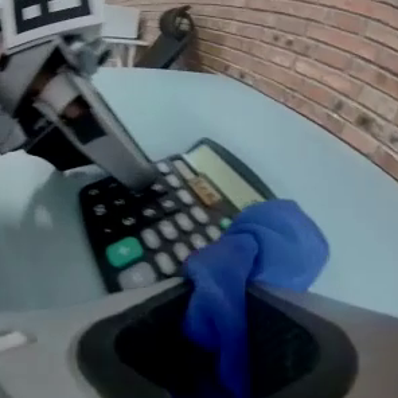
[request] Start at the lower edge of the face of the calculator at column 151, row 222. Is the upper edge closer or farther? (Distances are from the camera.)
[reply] farther
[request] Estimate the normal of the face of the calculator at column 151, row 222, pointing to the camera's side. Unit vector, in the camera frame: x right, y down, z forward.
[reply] (0.06, -0.61, -0.79)
